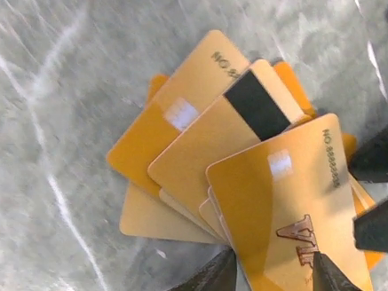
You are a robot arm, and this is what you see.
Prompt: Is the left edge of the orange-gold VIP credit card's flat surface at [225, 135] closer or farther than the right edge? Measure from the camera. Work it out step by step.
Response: Normal (right, down, forward): (0.20, 0.17, -0.97)
Result: closer

